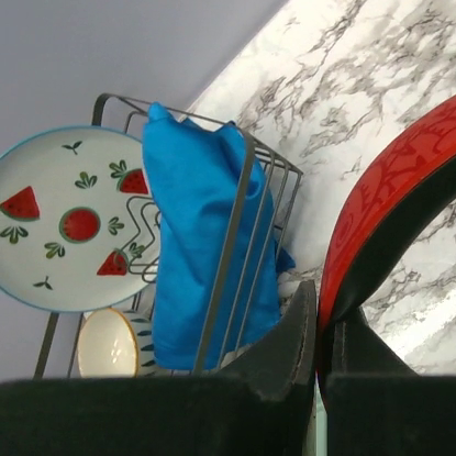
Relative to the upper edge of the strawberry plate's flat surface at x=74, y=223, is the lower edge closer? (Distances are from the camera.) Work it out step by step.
Normal (right, down, forward): [0.55, 0.28, -0.79]
Result: No.

